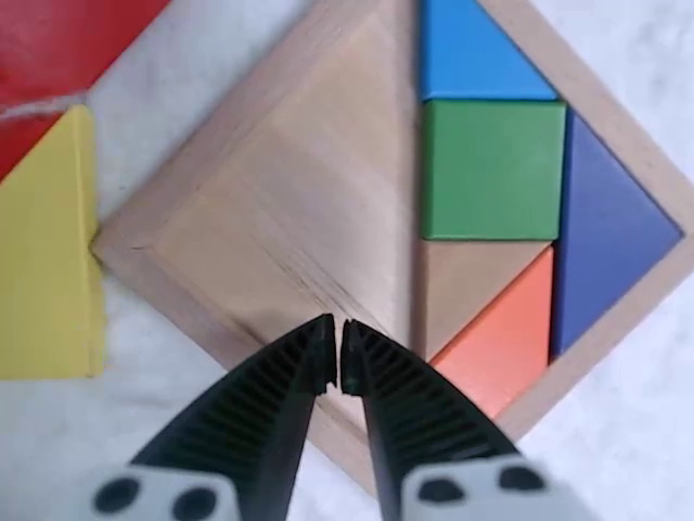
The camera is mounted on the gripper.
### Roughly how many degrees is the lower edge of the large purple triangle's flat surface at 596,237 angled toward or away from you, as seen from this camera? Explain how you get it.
Normal (right, down, forward): x=0.07, y=0.12, z=-0.99
Result: Away from me by 6°

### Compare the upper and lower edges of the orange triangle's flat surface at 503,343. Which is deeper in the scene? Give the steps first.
Normal (right, down, forward): x=0.06, y=0.14, z=-0.99
Result: The lower edge

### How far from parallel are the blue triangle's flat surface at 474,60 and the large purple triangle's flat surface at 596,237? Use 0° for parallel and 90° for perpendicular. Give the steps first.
Normal (right, down, forward): x=0.05, y=0.09, z=-0.99
Other normal: x=0.07, y=0.12, z=-0.99
Result: 2°

